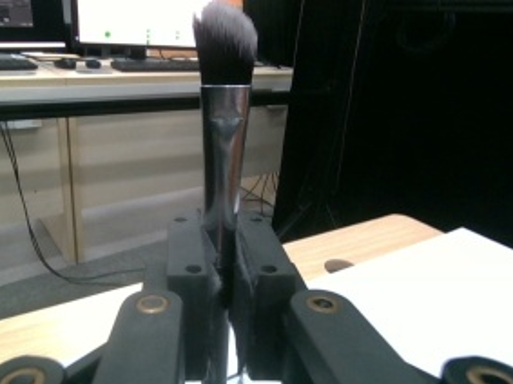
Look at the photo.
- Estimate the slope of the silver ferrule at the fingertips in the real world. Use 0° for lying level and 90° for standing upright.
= 85 degrees
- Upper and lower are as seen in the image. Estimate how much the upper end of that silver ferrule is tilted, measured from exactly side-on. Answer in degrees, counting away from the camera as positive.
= -15
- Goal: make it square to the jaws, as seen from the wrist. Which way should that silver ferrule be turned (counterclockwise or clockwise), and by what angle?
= Turn it counterclockwise by 1 degree
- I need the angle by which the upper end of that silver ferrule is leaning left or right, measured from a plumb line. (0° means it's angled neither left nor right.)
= 0 degrees
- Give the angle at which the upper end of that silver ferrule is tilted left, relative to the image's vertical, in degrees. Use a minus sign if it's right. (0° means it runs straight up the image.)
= -3
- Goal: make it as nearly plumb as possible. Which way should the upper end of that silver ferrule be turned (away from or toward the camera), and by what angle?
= Turn it toward the camera by 5 degrees
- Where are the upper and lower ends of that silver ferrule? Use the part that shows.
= <228, 85> and <217, 267>
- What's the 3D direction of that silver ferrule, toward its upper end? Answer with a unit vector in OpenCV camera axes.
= x=0.08, y=-0.96, z=-0.27
